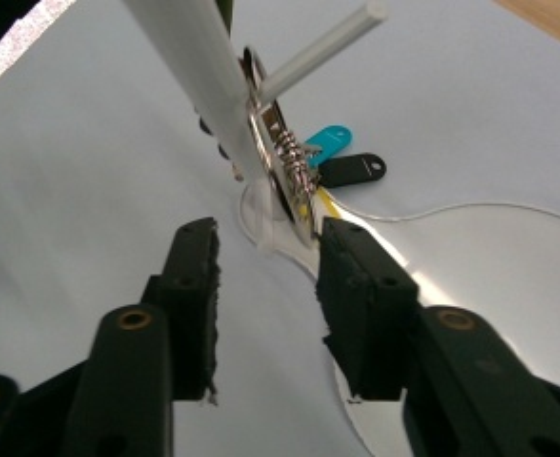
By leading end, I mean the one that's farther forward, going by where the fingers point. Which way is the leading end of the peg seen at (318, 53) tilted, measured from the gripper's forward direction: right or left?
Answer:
Left
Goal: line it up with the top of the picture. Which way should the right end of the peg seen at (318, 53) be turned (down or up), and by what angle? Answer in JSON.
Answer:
{"turn": "down", "degrees": 35}
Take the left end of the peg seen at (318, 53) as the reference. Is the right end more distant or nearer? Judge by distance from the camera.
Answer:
Nearer
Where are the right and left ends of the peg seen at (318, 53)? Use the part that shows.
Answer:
(385, 6) and (259, 95)
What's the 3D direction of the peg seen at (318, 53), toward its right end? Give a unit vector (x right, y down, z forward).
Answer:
(0.74, -0.29, -0.61)
